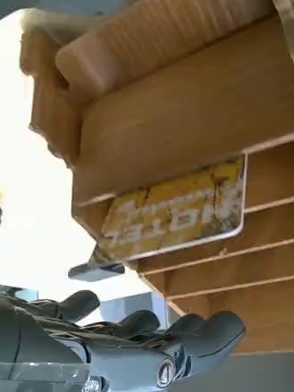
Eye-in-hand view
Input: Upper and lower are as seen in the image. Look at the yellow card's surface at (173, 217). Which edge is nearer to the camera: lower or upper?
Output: The lower edge
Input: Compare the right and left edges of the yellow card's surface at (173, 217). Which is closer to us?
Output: The right edge
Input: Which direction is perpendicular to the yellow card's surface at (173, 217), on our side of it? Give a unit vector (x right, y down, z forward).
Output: (-0.49, -0.73, -0.48)
